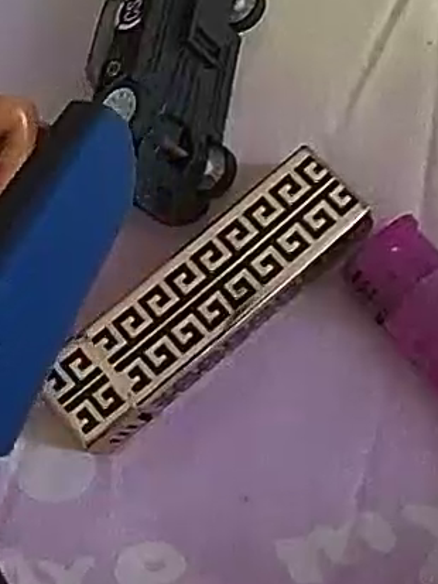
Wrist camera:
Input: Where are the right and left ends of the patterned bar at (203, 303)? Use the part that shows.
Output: (341, 180) and (64, 422)
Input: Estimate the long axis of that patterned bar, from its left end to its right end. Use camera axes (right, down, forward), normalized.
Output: (0.74, -0.67, -0.01)
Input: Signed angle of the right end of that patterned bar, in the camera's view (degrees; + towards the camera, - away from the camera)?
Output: 2
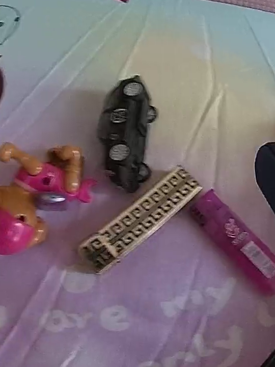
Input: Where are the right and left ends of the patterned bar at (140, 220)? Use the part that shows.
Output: (190, 174) and (87, 262)
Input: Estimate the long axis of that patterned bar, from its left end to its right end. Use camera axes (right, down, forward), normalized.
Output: (0.73, -0.64, 0.24)
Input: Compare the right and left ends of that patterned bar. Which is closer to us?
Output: left
